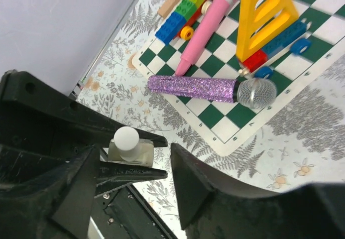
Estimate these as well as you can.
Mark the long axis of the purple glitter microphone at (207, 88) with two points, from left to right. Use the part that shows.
(148, 82) and (276, 96)
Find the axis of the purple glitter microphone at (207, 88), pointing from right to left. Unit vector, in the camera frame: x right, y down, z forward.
[-0.83, -0.20, 0.51]
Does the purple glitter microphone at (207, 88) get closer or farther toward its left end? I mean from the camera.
Farther
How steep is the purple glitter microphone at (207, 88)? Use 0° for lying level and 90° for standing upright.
3°
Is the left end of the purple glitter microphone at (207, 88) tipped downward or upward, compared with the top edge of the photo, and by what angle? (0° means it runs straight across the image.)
6° up
